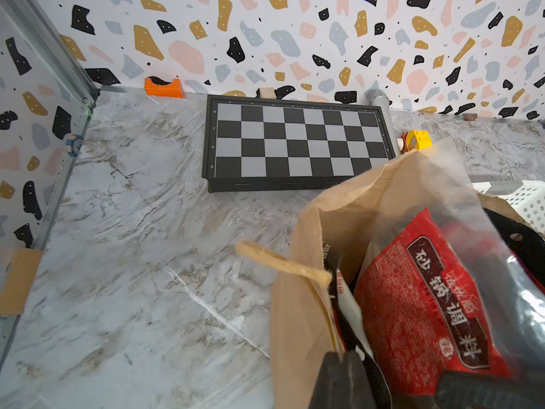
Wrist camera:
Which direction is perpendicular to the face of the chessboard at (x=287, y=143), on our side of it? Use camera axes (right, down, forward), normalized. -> [-0.03, -0.50, -0.86]
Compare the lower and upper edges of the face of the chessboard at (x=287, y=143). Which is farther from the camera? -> the upper edge
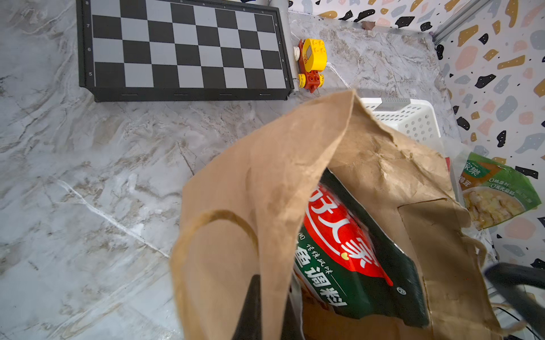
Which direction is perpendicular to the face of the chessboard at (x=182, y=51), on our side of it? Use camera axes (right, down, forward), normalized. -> [0.30, -0.20, -0.93]
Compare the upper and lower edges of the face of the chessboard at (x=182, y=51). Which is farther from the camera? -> the upper edge
